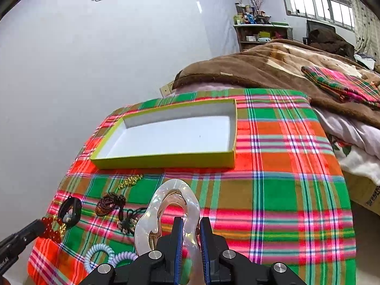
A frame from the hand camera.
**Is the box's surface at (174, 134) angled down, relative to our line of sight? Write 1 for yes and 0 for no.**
0

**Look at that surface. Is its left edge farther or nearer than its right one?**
farther

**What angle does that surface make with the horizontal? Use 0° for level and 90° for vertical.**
0 degrees

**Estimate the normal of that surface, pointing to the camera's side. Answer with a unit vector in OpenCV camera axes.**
x=-0.26, y=-0.75, z=-0.61

